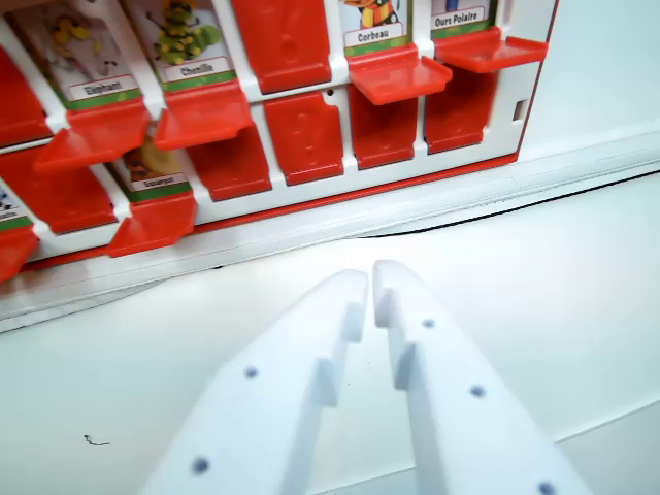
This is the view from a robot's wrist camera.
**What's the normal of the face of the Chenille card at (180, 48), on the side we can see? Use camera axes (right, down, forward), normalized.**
x=0.20, y=0.69, z=-0.70

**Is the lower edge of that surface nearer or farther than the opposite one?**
farther

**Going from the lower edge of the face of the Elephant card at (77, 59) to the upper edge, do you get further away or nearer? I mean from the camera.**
nearer

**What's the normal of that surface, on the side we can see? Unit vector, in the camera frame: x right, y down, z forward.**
x=0.23, y=0.70, z=-0.67

